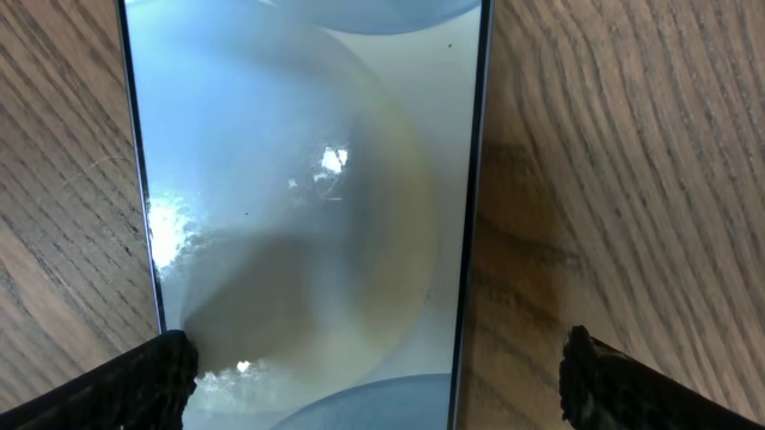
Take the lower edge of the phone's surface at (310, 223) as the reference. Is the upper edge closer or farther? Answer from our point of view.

closer

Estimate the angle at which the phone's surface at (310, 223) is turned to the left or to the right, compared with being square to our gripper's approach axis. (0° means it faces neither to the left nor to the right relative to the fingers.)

2° right

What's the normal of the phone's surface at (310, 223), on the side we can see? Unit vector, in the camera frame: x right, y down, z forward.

(0.02, 0.24, -0.97)

